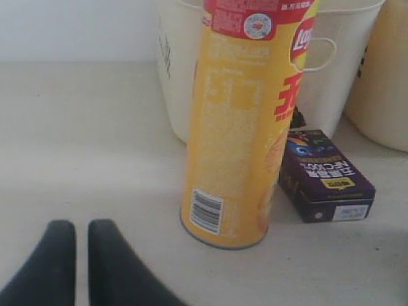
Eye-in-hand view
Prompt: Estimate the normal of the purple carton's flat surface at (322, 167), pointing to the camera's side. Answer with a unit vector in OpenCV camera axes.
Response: x=0.11, y=-0.82, z=-0.57

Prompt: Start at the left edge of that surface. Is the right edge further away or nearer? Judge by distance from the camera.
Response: further away

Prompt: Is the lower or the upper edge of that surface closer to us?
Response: the lower edge

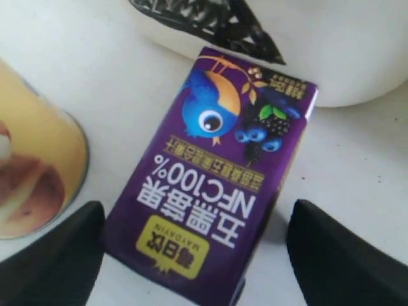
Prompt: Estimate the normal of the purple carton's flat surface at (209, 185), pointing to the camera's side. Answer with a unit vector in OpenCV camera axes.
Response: x=-0.10, y=-0.30, z=-0.95

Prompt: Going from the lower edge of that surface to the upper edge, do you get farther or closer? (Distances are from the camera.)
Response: farther

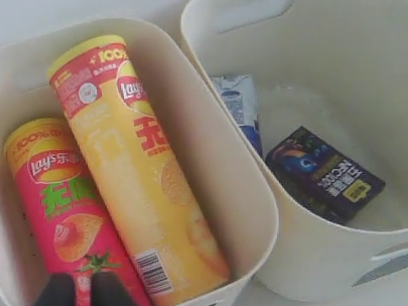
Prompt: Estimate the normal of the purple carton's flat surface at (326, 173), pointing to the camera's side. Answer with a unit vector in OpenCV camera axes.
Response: x=0.13, y=-0.55, z=-0.82

